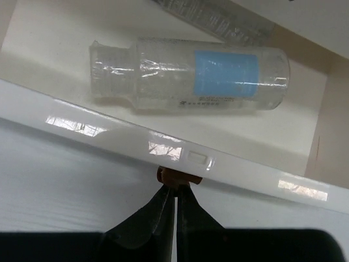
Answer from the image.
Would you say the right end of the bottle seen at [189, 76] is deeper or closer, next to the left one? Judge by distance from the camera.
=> deeper
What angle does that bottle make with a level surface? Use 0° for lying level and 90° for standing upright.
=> 5 degrees
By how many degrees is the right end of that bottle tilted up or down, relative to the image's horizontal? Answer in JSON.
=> {"direction": "down", "degrees": 2}
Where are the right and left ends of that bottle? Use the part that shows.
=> [288, 79] and [90, 73]
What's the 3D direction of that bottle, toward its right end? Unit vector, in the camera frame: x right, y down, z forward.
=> [0.99, -0.01, 0.14]
